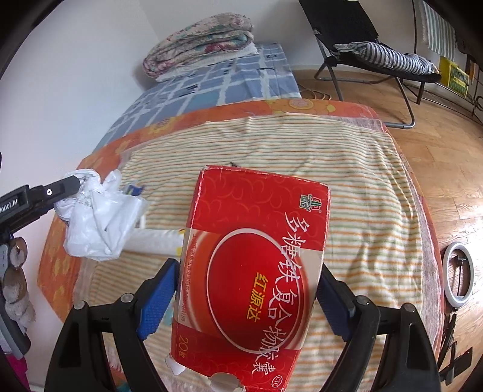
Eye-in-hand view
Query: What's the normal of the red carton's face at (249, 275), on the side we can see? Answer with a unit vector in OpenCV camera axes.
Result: [-0.11, -0.26, -0.96]
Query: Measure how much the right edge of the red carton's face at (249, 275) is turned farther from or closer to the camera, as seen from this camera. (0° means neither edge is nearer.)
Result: 4° closer
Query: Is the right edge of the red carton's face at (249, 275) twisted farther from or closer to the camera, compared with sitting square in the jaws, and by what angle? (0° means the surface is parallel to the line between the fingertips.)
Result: 6° closer
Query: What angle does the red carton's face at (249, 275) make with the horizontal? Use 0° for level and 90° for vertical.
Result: 20°
